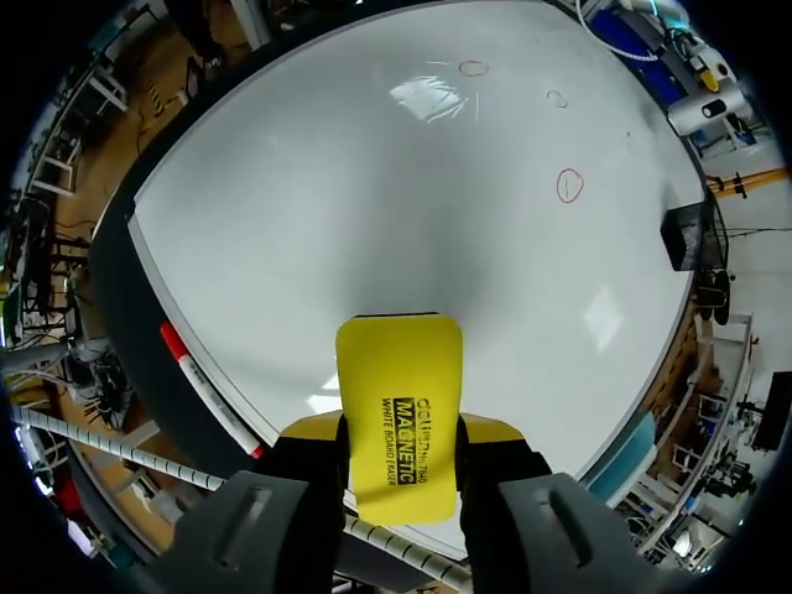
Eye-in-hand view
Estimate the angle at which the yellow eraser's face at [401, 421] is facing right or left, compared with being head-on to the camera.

1° left

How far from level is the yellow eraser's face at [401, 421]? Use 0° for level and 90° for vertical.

6°

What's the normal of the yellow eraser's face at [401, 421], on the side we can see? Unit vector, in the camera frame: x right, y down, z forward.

[-0.03, -0.05, -1.00]

